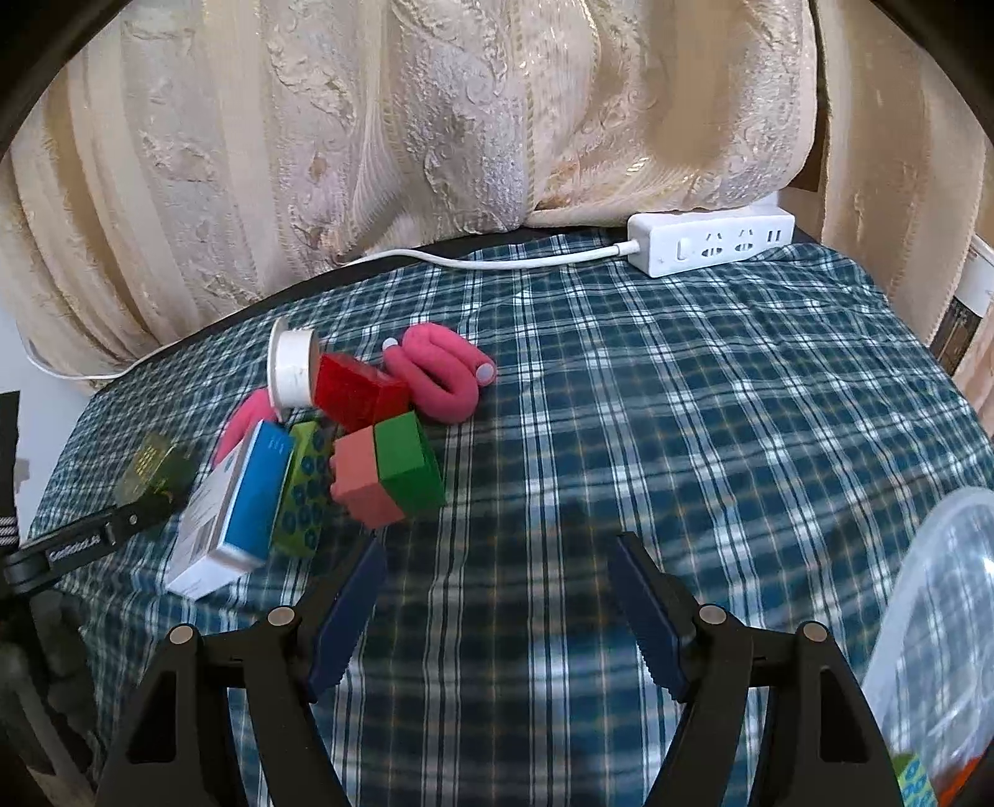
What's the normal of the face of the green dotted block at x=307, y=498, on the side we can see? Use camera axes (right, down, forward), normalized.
x=0.98, y=-0.10, z=-0.14
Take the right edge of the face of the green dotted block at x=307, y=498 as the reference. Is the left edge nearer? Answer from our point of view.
Yes
